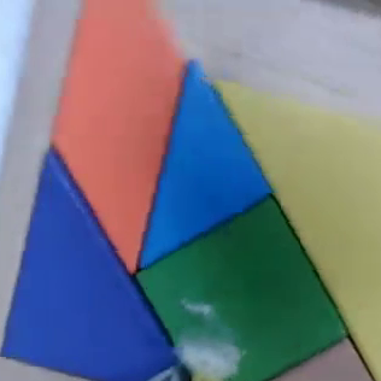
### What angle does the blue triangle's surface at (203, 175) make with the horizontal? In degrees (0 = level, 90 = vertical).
1 degree

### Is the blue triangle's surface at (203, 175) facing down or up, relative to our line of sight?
up

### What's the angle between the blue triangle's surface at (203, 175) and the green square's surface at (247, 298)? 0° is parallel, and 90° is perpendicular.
2 degrees

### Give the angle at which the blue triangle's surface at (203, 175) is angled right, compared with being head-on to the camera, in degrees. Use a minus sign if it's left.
-7

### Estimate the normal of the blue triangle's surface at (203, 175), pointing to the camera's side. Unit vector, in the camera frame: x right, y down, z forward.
x=-0.14, y=-0.13, z=-0.98

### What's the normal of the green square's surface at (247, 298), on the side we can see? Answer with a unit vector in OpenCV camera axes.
x=-0.12, y=-0.11, z=-0.99

